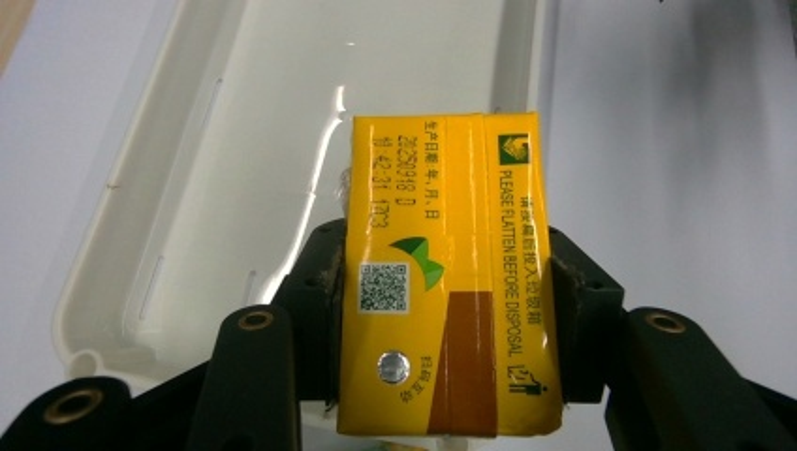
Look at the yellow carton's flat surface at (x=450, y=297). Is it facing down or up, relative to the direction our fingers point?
Up
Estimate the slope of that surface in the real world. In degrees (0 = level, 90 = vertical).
3 deg
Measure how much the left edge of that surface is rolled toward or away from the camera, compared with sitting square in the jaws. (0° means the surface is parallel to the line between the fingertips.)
Away by 2 deg
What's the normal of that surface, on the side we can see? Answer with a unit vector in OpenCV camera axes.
x=-0.03, y=-0.25, z=-0.97
